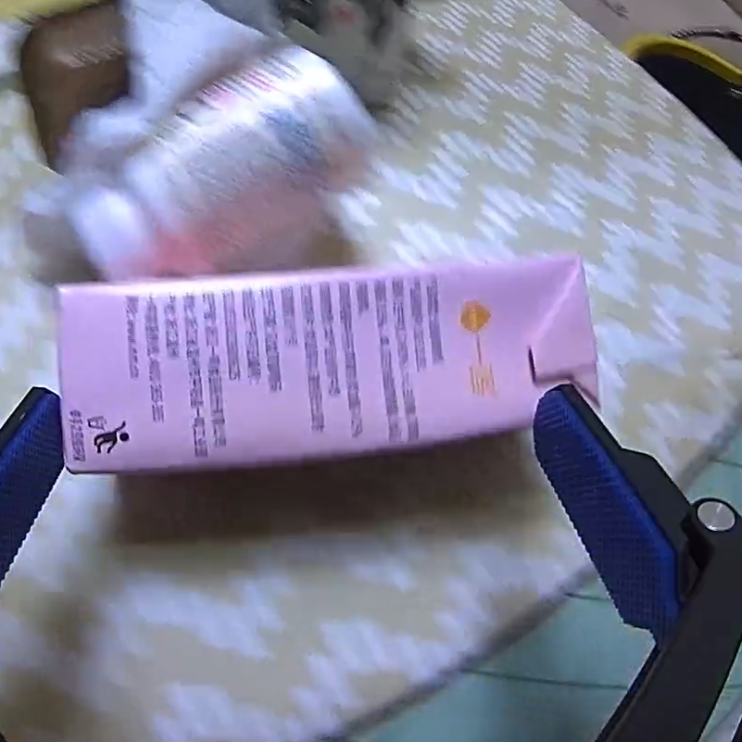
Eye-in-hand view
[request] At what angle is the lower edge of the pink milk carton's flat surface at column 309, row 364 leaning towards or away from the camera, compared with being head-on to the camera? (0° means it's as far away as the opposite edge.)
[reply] 5 deg towards
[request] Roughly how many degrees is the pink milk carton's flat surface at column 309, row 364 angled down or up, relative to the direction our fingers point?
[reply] 33 deg up
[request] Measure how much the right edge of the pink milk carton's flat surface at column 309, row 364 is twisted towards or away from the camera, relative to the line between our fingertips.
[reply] 5 deg away
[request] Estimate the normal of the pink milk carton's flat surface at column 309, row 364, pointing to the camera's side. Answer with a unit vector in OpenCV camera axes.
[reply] (0.23, -0.08, -0.97)
